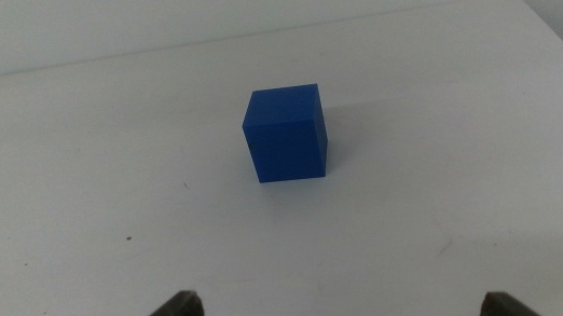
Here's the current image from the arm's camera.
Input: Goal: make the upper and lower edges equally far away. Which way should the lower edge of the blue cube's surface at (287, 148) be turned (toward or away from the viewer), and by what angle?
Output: turn it 35 deg toward the viewer
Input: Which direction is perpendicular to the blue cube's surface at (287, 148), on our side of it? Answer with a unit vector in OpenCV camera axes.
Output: [-0.08, 0.59, -0.80]
